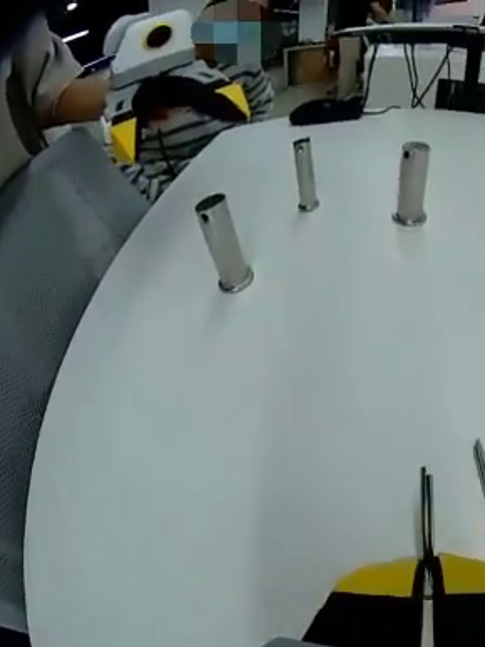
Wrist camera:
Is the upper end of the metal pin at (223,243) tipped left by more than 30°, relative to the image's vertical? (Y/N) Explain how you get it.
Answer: Ends: upper (207,197); lower (240,290)
Result: N
